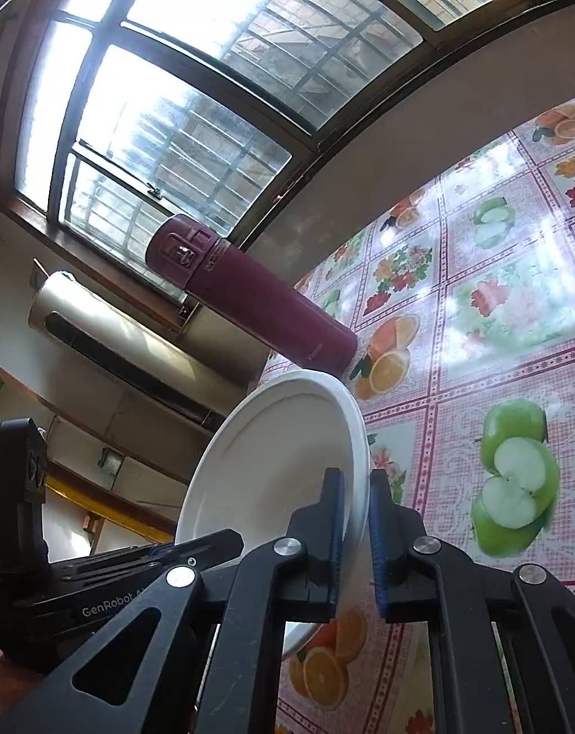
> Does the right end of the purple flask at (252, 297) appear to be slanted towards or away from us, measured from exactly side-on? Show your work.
Ends: right (349, 365); left (156, 230)
Axis, left to right (right, down, forward): (0.79, 0.51, 0.34)
Result: away
